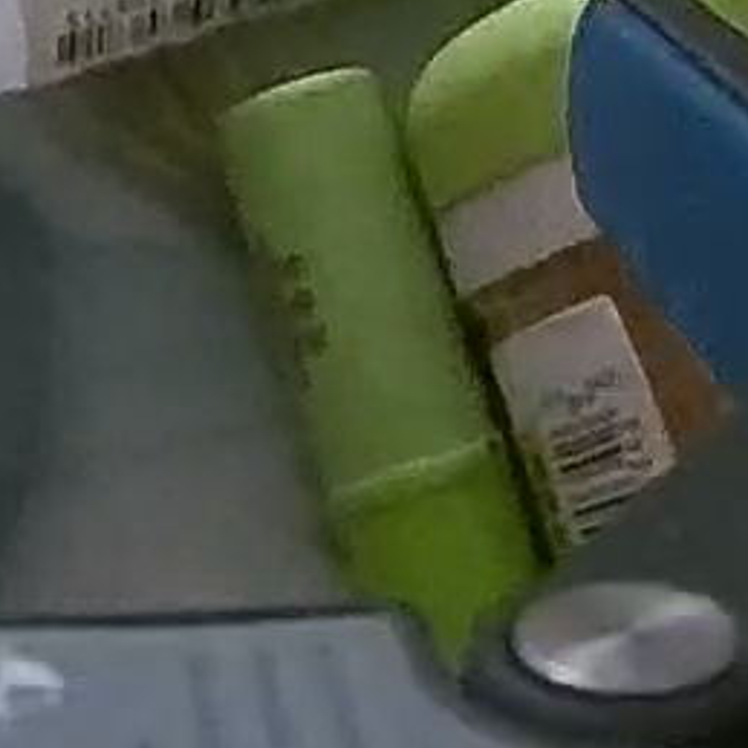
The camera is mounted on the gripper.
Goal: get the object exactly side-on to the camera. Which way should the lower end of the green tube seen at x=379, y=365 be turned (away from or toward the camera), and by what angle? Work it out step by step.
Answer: Ends: lower x=465, y=648; upper x=291, y=81
Axis, upper to lower (right, down, forward): x=0.30, y=0.95, z=-0.02
Result: Turn it away from the camera by 2°
